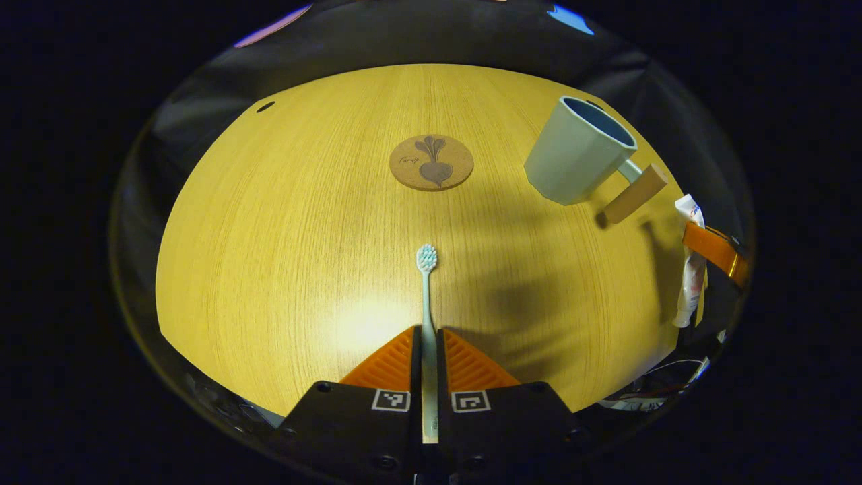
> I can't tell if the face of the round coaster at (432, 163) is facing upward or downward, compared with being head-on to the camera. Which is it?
Upward
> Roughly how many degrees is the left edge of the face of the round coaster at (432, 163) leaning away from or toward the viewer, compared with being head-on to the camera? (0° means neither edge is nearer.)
Toward the viewer by 2 degrees
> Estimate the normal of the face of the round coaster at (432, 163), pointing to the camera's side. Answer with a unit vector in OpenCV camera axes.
x=0.03, y=-0.40, z=-0.92
